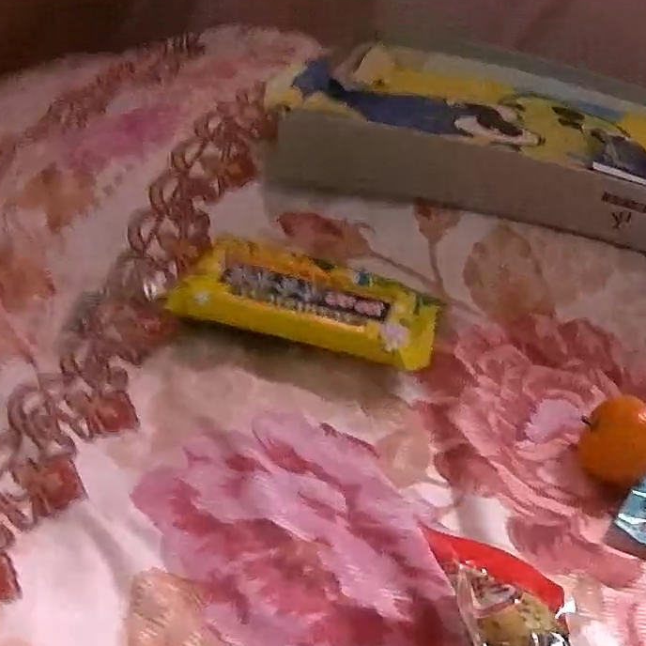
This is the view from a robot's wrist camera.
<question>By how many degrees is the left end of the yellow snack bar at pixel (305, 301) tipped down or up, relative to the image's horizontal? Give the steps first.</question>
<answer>Ends: left (173, 269); right (436, 339)
Result: Up by 15°.</answer>
